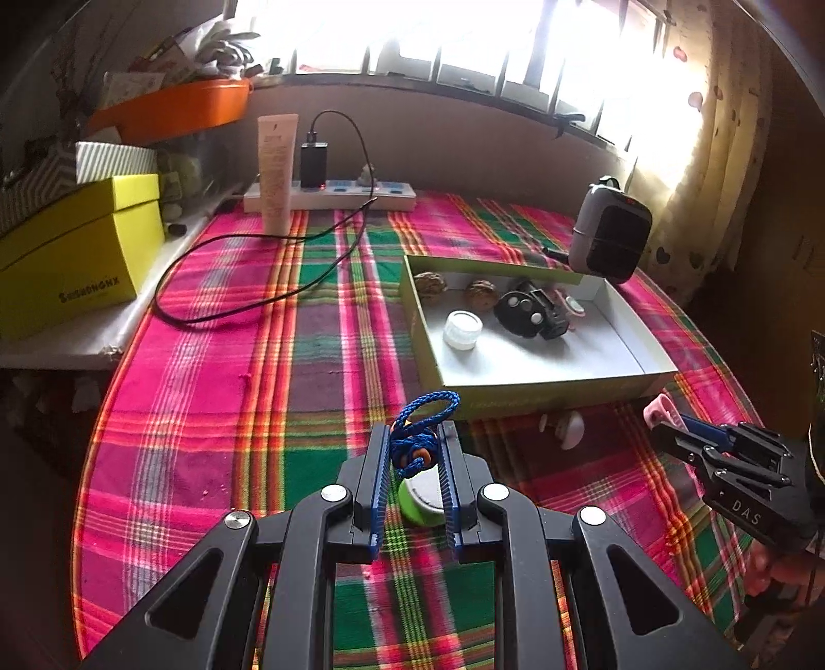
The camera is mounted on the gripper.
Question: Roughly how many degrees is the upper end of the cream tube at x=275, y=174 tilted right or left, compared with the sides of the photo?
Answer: 2° right.

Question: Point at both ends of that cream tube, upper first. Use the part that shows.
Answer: x=278, y=114 and x=275, y=235

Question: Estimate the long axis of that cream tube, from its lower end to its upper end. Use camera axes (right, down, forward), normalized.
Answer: [0.15, -0.80, -0.57]

